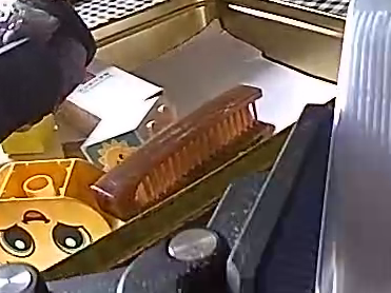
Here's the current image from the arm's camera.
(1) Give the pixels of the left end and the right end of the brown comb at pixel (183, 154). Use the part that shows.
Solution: (101, 208) and (265, 100)
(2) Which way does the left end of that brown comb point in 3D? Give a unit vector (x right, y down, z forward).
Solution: [-0.68, 0.45, -0.58]
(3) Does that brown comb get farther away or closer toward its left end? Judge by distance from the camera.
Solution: Closer.
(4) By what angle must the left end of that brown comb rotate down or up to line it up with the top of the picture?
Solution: Turn it 33° up.
